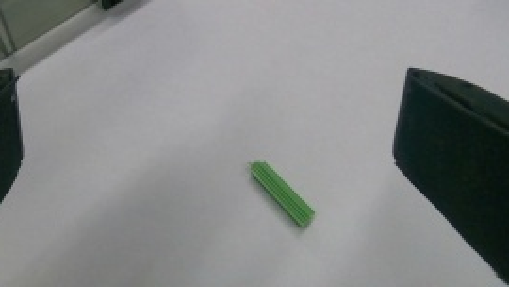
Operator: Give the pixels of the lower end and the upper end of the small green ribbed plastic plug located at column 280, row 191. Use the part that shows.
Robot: column 309, row 222 and column 253, row 162
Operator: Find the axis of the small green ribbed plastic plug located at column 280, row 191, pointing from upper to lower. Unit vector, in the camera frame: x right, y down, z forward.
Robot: x=0.67, y=0.70, z=-0.24
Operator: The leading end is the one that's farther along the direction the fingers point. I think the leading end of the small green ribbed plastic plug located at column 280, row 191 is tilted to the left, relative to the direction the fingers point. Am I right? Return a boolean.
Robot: true
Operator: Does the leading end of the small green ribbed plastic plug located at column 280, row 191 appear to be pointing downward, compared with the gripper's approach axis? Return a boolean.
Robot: false
